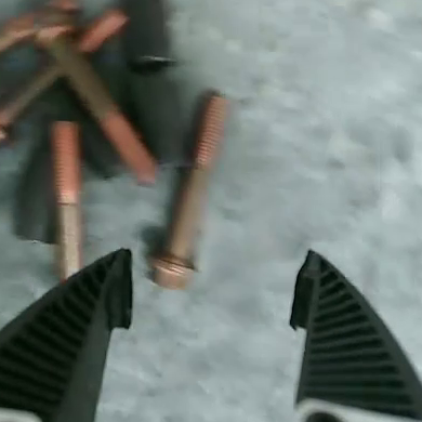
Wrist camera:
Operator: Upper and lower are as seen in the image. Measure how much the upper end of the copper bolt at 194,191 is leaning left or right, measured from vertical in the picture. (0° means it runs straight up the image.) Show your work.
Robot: Ends: upper 221,95; lower 168,288
Result: Right by 15 degrees.
